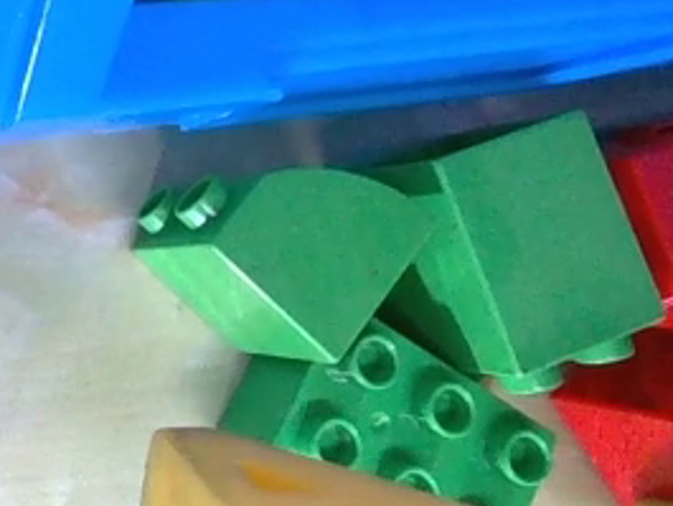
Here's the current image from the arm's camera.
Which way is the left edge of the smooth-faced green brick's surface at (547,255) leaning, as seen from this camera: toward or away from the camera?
Toward
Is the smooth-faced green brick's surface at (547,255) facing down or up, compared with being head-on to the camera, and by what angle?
Up by 4 deg
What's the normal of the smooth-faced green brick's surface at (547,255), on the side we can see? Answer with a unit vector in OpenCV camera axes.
(0.55, -0.04, -0.83)
